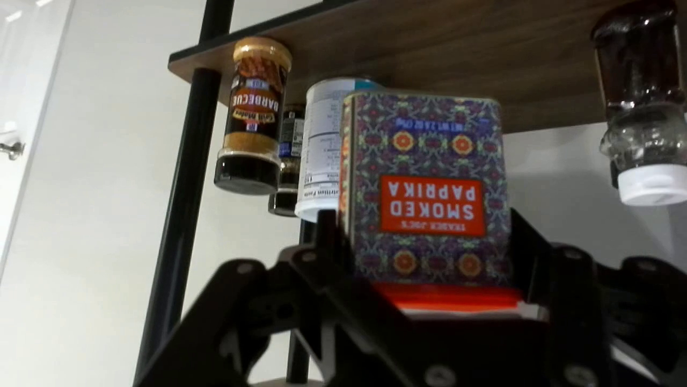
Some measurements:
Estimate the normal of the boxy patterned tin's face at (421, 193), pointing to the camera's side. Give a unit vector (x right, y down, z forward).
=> (0.09, -0.29, -0.95)
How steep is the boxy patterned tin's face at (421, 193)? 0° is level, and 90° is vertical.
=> 88 degrees
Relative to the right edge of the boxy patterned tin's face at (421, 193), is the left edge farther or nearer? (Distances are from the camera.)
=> Nearer
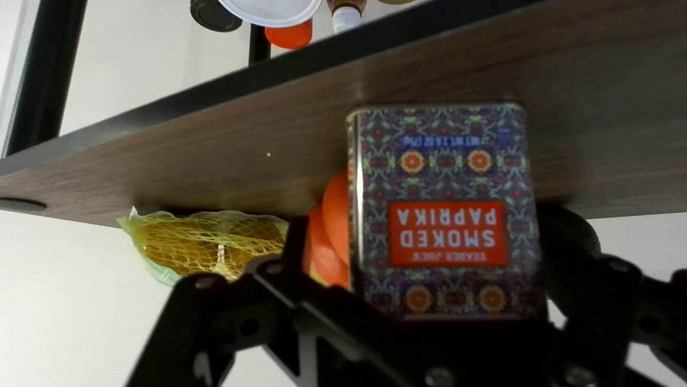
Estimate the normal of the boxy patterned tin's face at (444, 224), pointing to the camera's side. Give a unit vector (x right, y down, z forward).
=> (-0.02, -0.25, -0.97)
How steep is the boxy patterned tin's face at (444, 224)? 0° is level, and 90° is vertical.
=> 89 degrees
